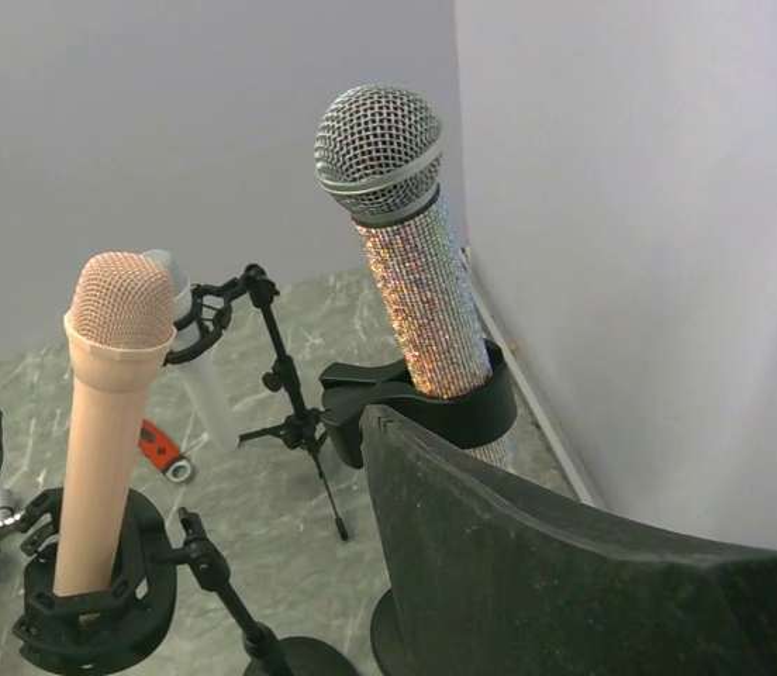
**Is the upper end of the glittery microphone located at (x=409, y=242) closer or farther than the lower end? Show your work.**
Ends: upper (x=361, y=85); lower (x=455, y=397)
Axis, lower to upper (right, down, forward): (-0.25, -0.71, -0.66)
Result: closer

